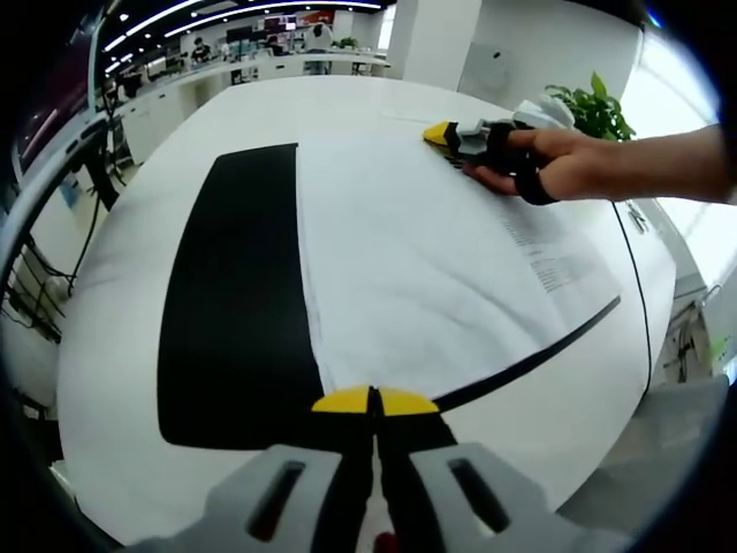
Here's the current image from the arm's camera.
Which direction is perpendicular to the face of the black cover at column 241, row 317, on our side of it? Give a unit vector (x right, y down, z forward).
(0.11, -0.57, -0.81)
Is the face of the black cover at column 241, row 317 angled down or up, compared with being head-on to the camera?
up
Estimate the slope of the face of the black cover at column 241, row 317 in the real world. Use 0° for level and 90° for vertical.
1 degree
